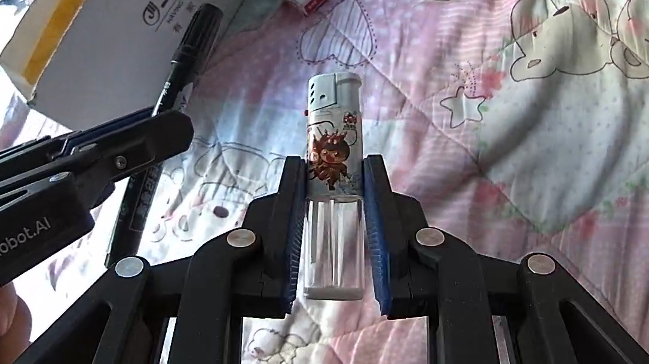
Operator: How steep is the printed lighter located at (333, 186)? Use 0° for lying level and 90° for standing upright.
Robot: 4 degrees
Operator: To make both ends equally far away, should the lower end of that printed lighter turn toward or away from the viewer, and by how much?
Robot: turn it 11 degrees away from the viewer
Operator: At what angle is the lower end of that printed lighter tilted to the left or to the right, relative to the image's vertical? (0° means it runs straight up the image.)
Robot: 0 degrees
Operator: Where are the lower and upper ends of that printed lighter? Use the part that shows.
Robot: (333, 299) and (334, 72)
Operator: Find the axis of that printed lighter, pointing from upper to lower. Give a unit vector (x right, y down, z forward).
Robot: x=-0.01, y=0.98, z=-0.19
